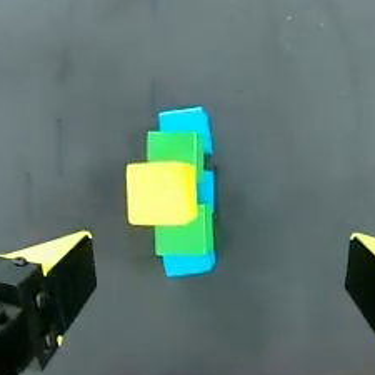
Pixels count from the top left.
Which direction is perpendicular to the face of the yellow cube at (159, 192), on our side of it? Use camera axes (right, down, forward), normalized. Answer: [-0.15, 0.02, -0.99]
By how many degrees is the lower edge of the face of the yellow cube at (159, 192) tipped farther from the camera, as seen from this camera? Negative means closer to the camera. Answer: 2
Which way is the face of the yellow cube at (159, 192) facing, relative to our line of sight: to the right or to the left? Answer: To the left.
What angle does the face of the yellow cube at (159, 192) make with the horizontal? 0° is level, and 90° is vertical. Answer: 3°.
